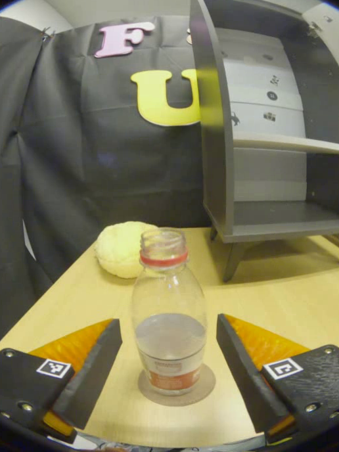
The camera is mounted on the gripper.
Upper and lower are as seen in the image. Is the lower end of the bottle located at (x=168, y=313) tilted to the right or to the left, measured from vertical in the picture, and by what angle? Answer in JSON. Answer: {"direction": "right", "degrees": 4}
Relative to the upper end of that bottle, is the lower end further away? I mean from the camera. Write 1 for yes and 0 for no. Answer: 1
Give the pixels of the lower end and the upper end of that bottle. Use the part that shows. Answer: (x=173, y=395) and (x=163, y=228)
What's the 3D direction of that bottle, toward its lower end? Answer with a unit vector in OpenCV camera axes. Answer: [0.04, 1.00, 0.08]
